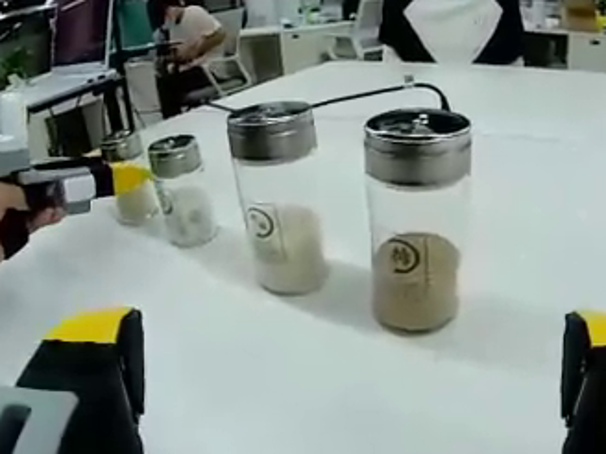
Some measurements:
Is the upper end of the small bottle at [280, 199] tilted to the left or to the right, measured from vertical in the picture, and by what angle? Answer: to the left by 8°
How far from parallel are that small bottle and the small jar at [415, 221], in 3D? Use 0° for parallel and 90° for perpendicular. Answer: 1°
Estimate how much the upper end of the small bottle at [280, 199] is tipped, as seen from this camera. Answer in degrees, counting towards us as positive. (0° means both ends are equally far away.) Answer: 27
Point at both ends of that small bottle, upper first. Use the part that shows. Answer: [269, 103] and [295, 295]
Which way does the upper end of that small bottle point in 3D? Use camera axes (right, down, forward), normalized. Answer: [-0.10, -0.87, -0.49]
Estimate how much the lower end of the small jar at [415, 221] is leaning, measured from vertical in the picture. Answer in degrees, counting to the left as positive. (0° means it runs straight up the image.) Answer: 1
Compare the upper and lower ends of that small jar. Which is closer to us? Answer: the upper end
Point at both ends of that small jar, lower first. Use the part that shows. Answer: [410, 331] and [416, 109]
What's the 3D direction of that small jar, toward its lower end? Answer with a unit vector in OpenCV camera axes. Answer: [0.11, 0.85, 0.51]
